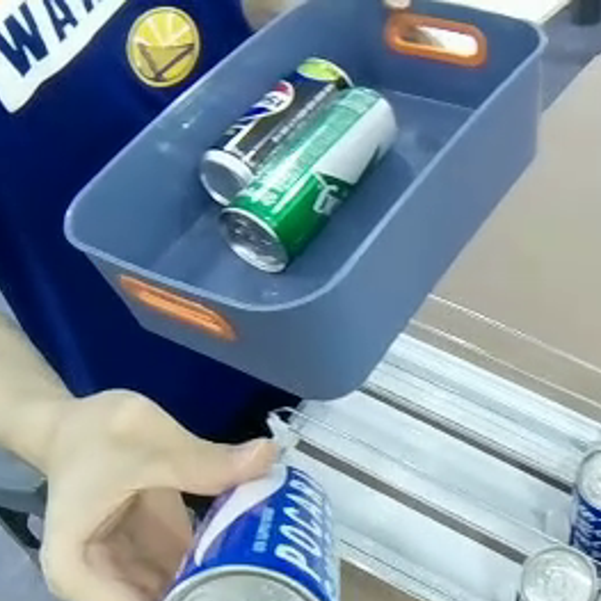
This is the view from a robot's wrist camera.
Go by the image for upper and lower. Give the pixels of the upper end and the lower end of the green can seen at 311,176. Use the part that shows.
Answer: 386,100 and 239,256
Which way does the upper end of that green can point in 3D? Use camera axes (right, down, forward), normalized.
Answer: [0.57, -0.71, 0.42]
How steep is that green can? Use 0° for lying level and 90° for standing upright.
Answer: 1 deg
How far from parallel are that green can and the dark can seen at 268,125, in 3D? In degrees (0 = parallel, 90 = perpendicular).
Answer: 3 deg
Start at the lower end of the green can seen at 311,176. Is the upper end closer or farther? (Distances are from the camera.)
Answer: farther
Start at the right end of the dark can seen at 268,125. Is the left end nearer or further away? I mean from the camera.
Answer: nearer
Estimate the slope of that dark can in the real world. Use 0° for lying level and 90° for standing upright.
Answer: 3 deg
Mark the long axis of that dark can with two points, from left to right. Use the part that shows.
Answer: 204,190 and 335,63
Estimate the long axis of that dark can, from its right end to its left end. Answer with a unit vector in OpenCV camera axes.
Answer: [-0.54, 0.70, -0.46]
